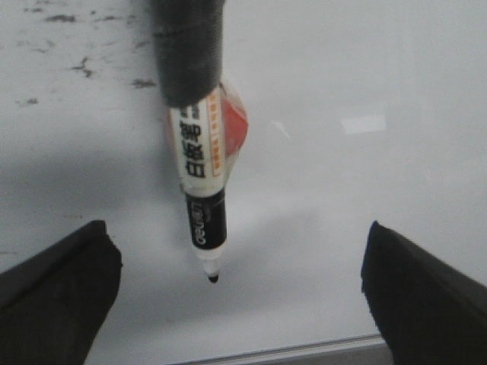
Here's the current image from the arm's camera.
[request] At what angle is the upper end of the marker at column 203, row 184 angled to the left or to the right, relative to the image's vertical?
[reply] 5° to the left
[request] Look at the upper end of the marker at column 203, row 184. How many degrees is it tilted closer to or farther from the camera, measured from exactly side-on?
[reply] 42° closer to the camera
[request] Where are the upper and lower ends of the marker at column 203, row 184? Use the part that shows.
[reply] column 194, row 88 and column 212, row 282
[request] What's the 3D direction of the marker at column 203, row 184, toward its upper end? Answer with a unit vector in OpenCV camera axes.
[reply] x=-0.01, y=-0.78, z=-0.62
